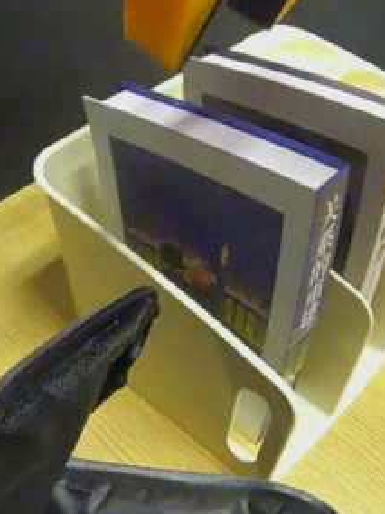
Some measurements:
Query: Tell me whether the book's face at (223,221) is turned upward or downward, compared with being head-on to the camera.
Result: downward
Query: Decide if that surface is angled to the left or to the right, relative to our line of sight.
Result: to the left
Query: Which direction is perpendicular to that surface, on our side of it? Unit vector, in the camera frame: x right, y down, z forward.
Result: [-0.70, 0.46, -0.55]
